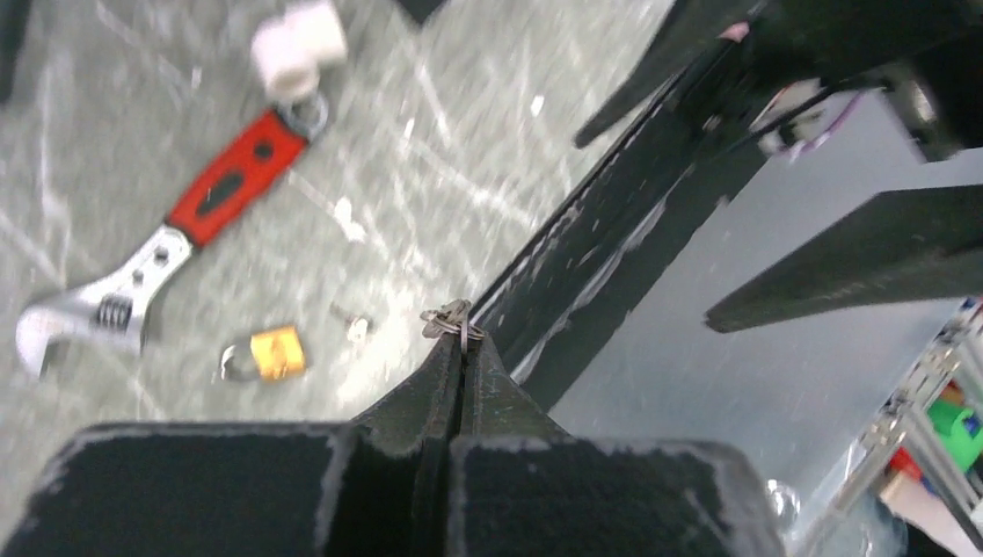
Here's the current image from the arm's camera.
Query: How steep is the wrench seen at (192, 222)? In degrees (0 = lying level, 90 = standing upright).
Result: 1°
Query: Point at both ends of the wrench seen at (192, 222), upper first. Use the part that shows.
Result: (319, 93) and (39, 378)
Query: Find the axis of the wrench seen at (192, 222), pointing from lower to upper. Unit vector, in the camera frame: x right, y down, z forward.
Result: x=0.67, y=-0.73, z=0.08
